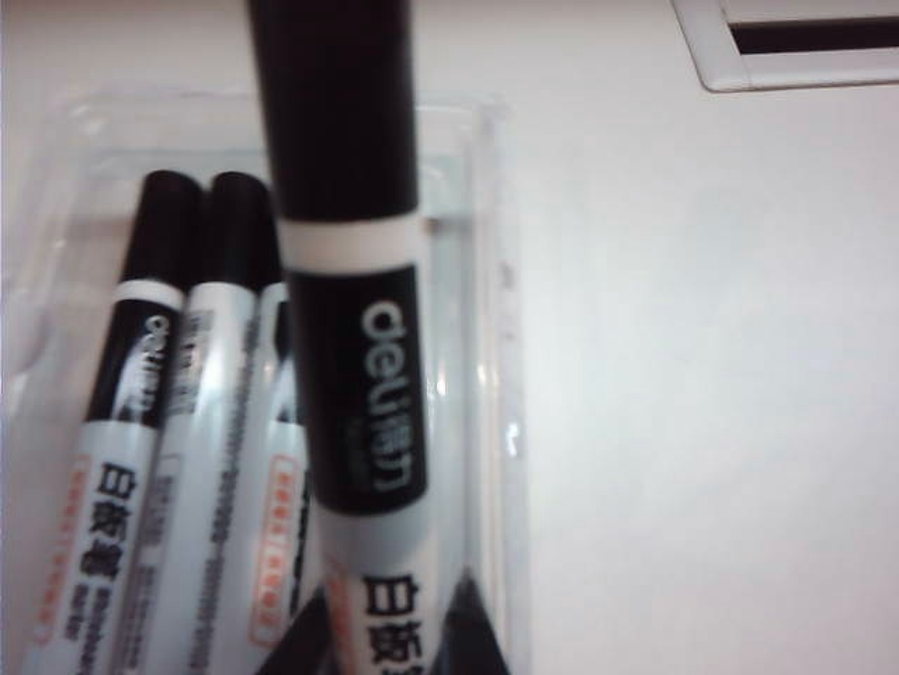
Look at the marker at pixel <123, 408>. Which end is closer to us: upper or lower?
the lower end
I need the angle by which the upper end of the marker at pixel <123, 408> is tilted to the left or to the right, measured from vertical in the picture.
12° to the right
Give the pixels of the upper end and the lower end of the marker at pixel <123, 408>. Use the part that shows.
<173, 172> and <69, 674>
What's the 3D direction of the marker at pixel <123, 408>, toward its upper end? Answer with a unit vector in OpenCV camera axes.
x=-0.01, y=-0.91, z=0.42
